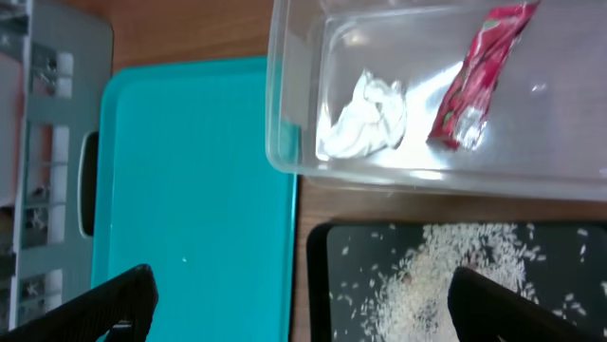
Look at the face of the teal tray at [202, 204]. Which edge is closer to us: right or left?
The right edge
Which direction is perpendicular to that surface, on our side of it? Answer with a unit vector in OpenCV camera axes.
x=-0.32, y=-0.02, z=-0.95
